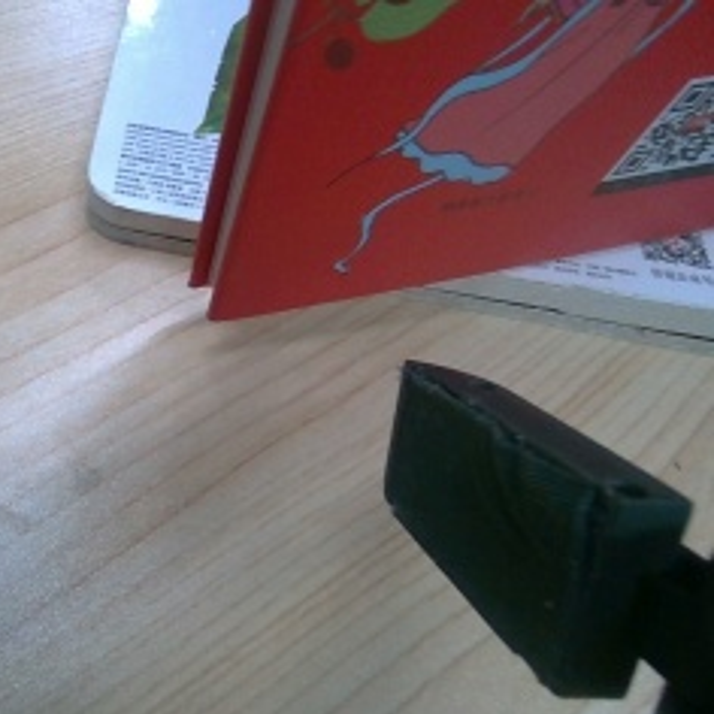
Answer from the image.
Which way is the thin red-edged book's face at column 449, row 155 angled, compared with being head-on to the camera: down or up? Down.
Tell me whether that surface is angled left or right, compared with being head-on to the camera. Right.
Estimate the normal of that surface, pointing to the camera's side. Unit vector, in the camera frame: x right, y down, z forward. (0.45, 0.77, -0.46)
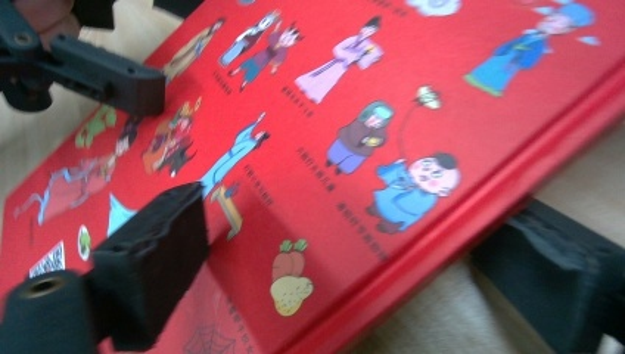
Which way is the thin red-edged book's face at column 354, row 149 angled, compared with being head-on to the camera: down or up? Up.
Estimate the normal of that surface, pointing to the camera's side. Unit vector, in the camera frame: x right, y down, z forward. (-0.43, -0.41, -0.81)
